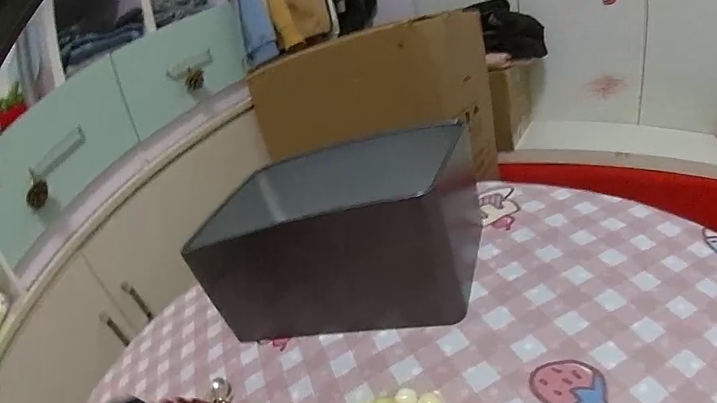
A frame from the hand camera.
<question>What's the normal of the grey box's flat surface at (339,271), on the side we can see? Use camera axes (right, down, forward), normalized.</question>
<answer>x=-0.31, y=0.48, z=-0.82</answer>
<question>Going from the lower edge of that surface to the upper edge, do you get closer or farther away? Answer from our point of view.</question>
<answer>closer</answer>
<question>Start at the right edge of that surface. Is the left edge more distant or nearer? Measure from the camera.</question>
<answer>more distant</answer>
